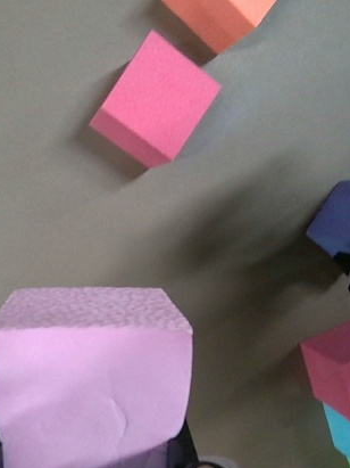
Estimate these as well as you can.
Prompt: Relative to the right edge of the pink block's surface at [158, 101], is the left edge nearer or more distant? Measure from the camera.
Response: Nearer

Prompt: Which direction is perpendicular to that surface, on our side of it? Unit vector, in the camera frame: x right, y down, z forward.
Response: (0.32, 0.07, -0.95)

